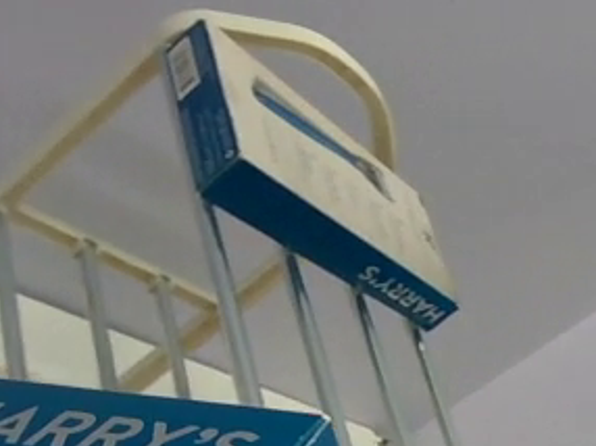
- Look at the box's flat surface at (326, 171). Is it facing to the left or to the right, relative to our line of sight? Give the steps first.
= Normal (right, down, forward): (0.70, -0.57, -0.42)
Result: to the right
